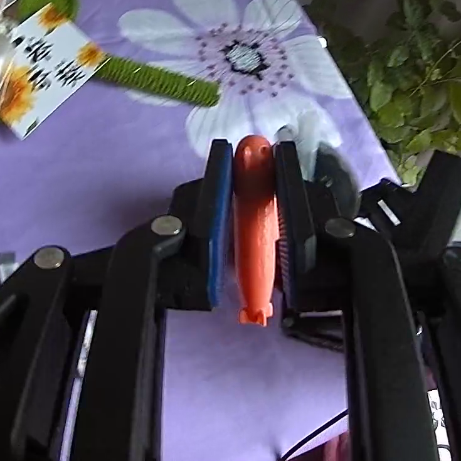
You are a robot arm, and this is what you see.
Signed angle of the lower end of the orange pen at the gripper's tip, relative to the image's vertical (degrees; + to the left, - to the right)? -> -2
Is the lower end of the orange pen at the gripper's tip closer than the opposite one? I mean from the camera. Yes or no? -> no
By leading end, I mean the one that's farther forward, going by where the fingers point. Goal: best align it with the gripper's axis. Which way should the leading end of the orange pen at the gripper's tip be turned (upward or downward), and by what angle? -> turn it downward by 68°
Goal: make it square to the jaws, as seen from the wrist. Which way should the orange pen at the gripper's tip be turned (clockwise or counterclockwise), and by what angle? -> turn it clockwise by 2°
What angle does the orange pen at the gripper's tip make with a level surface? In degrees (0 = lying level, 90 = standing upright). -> 33°
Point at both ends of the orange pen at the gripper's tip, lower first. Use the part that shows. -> column 257, row 325 and column 251, row 135
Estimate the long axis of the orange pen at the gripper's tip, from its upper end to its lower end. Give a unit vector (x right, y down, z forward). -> [0.03, 0.95, 0.32]
